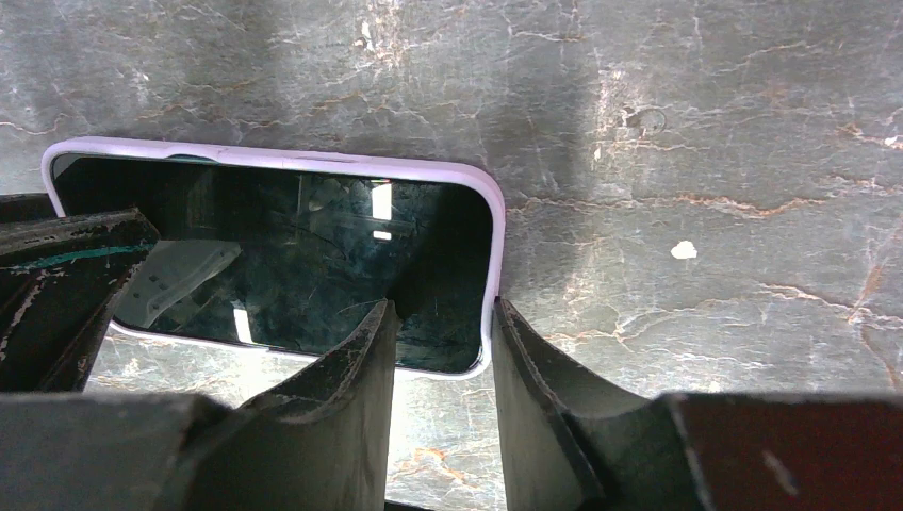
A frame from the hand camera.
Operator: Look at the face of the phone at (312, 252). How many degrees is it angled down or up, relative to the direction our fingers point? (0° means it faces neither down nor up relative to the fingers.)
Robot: 22 degrees up
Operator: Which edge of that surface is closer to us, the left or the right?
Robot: the right edge
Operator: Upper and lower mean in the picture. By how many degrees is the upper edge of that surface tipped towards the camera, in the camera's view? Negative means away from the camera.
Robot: 30
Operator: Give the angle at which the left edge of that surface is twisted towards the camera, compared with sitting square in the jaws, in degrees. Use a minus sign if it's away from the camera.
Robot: -9
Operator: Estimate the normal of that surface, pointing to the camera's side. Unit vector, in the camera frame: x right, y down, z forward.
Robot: (-0.15, 0.47, -0.87)
